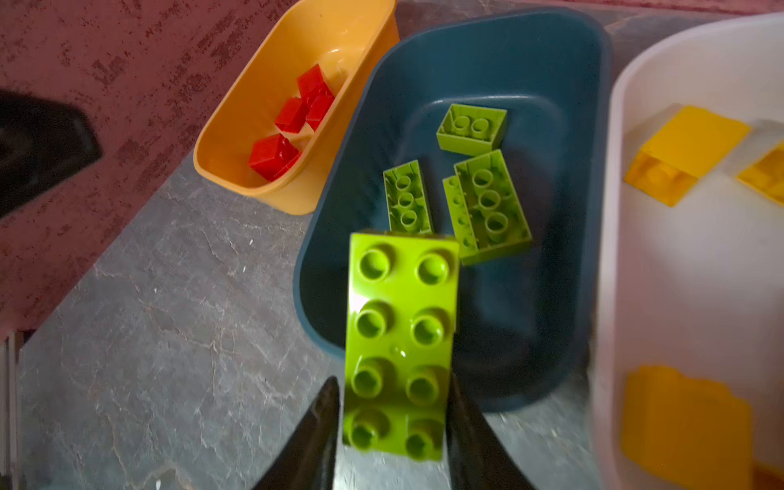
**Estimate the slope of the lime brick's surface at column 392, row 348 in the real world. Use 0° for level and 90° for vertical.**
32 deg

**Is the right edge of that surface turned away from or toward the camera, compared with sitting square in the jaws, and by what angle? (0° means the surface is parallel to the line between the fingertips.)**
toward the camera by 4 deg

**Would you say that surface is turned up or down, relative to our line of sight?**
down

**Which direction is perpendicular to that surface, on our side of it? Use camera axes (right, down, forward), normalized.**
x=-0.04, y=0.09, z=-1.00

